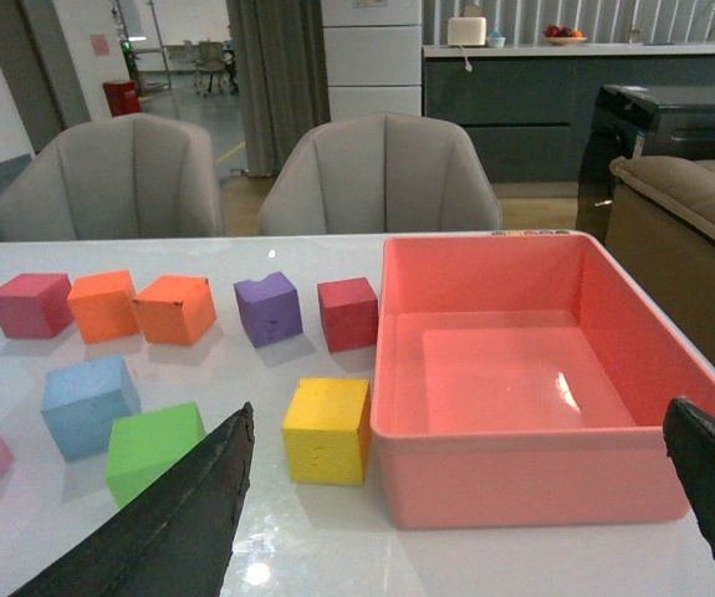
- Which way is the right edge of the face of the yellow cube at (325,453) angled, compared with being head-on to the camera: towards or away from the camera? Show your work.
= Normal (right, down, forward): x=-0.19, y=0.50, z=-0.84
Result: Towards
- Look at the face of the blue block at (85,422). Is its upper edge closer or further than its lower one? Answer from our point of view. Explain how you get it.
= Normal (right, down, forward): x=0.39, y=0.46, z=-0.80
Result: Closer
